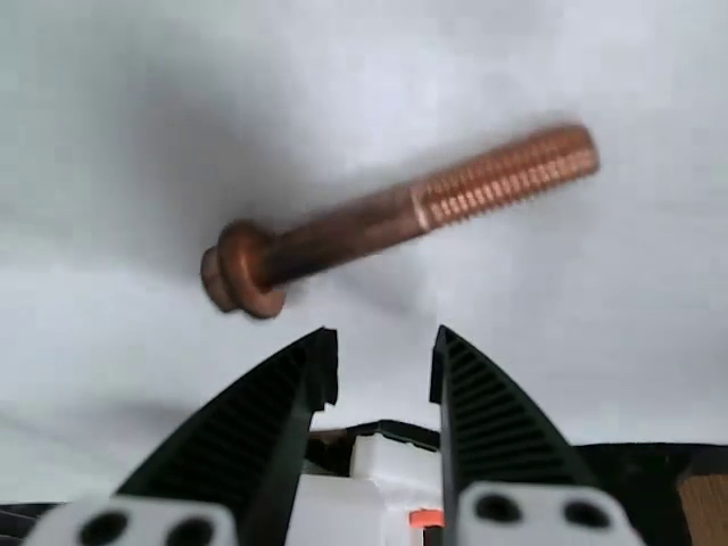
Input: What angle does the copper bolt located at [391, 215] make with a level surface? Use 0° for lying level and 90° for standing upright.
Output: 3°
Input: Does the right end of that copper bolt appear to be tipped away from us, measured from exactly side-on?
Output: no
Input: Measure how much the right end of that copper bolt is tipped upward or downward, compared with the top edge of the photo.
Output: 21° up
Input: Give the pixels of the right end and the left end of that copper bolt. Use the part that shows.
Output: [593, 137] and [203, 286]
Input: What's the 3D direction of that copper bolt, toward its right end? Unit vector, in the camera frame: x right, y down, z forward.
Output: (0.88, -0.30, -0.36)
